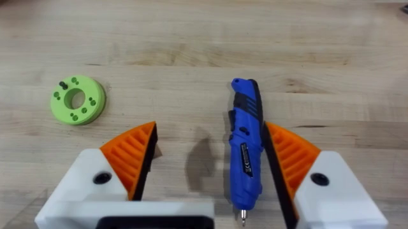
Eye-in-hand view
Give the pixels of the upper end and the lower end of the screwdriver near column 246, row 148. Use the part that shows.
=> column 247, row 78 and column 244, row 226
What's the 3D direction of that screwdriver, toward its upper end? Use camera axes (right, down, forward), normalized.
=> (0.07, -0.97, 0.24)
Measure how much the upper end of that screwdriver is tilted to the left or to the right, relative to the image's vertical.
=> right by 1°
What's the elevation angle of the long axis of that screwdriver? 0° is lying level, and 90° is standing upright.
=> 3°
